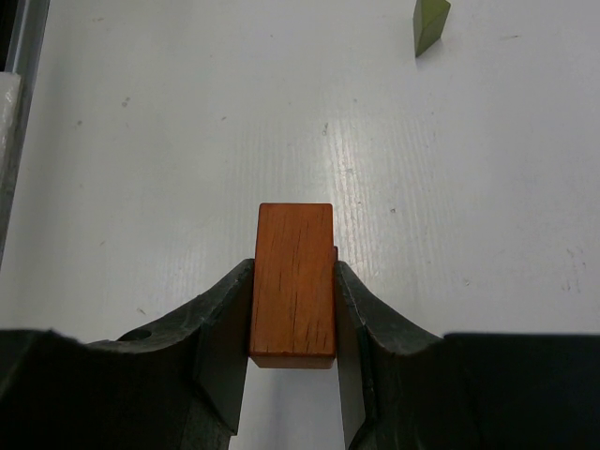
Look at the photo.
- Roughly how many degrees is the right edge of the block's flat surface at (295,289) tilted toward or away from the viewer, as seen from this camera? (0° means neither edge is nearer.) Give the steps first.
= Normal (right, down, forward): (-0.03, -0.48, -0.88)
Result: 3 deg toward the viewer
